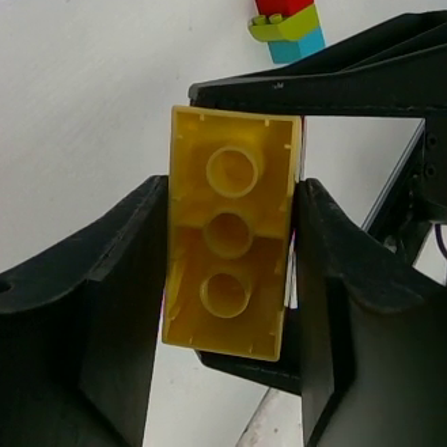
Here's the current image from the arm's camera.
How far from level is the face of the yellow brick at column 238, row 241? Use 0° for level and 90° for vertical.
51 deg
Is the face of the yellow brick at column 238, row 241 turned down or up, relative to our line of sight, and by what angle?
18 deg down
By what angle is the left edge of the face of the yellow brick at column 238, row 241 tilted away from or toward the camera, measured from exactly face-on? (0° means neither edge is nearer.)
6 deg away
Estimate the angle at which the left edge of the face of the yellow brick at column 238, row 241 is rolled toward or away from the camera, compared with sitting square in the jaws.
5 deg away
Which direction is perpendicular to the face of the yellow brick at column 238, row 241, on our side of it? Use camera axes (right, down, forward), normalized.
(-0.13, 0.28, -0.95)
